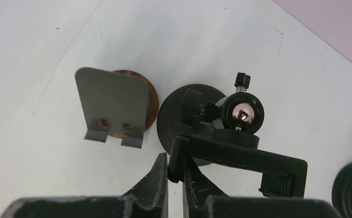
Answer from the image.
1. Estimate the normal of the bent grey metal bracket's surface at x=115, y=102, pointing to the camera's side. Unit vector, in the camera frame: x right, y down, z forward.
x=-0.11, y=0.73, z=-0.67
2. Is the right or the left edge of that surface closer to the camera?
the right edge
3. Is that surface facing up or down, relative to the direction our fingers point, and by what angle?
3 degrees down
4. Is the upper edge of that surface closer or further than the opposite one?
closer
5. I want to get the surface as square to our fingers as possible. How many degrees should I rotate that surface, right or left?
turn it 6 degrees right
